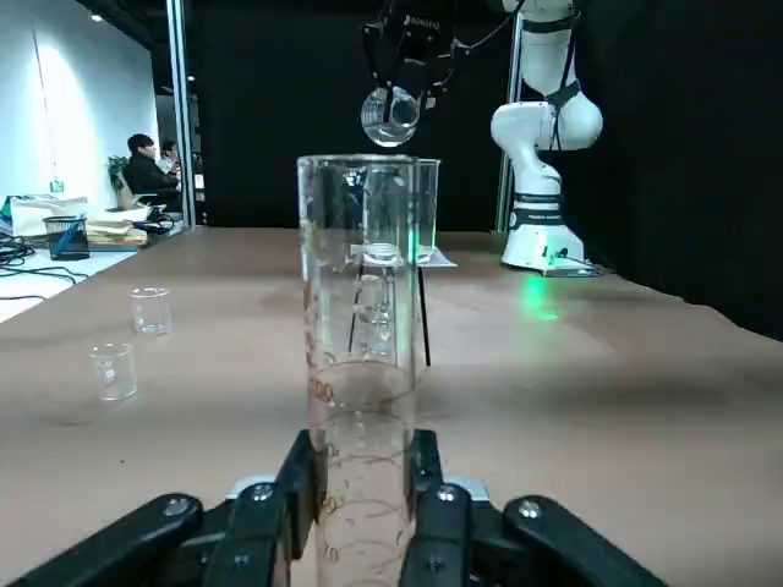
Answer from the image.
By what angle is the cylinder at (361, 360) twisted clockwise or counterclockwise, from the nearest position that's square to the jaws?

0°

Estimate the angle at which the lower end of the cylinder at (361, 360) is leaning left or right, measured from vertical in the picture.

right by 1°

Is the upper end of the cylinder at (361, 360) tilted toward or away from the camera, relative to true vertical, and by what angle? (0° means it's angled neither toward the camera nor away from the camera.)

away from the camera by 3°

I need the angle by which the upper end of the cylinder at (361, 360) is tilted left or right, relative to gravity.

left by 2°

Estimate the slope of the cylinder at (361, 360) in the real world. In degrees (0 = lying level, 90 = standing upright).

87°

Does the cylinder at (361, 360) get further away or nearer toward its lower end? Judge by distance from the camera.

further away

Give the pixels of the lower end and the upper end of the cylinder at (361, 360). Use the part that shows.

(367, 586) and (356, 155)

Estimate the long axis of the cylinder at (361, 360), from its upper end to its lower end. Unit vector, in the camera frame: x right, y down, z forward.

[0.01, 0.97, 0.22]

